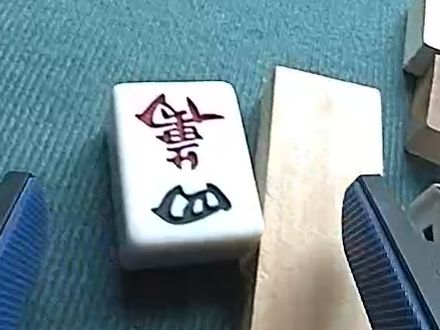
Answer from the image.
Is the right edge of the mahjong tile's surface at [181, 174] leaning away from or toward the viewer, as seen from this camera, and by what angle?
12 degrees away
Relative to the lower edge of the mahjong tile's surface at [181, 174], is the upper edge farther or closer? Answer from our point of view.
Farther
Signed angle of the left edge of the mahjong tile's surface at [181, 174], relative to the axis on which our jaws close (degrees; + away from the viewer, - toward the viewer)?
-11
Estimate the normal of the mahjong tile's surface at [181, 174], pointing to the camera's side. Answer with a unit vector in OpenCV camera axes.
x=0.25, y=-0.44, z=-0.86
